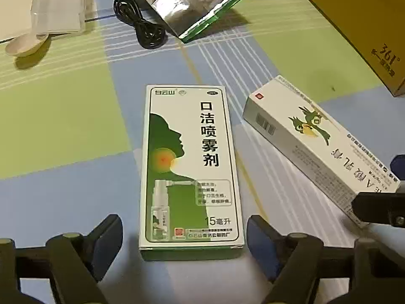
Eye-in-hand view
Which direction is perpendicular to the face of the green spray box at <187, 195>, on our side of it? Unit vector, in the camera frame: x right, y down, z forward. (0.07, -0.47, -0.88)
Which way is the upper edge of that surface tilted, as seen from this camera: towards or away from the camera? Away from the camera
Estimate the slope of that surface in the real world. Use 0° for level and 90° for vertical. 2°
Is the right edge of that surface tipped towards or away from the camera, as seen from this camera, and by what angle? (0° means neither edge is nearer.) 2° away from the camera
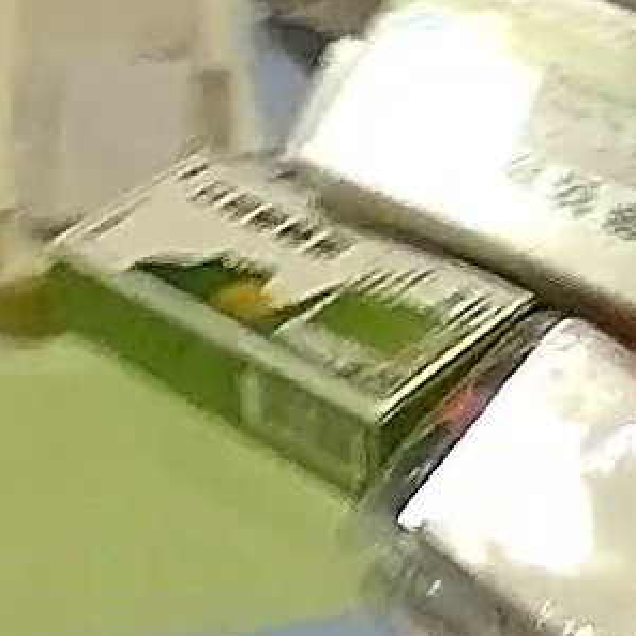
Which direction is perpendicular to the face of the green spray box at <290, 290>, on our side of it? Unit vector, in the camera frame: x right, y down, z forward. (-0.08, -0.78, -0.62)
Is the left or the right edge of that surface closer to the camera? The right edge
